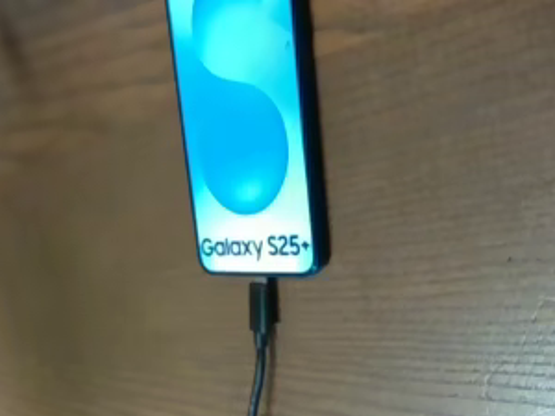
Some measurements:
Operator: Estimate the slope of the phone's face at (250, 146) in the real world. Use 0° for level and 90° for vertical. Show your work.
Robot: Normal (right, down, forward): [-0.67, 0.08, -0.73]
Up: [-0.65, 0.08, -0.75]
Result: 2 deg
